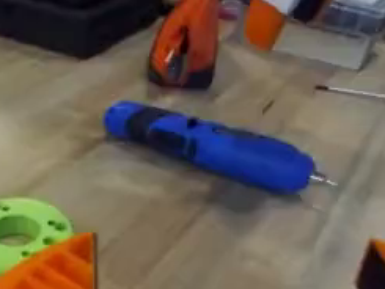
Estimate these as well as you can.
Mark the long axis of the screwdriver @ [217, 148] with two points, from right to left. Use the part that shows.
[336, 185] and [106, 113]

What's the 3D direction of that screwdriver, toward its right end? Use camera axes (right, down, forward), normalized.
[0.90, 0.30, -0.32]

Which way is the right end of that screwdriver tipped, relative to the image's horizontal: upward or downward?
down

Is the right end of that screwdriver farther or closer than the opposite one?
closer

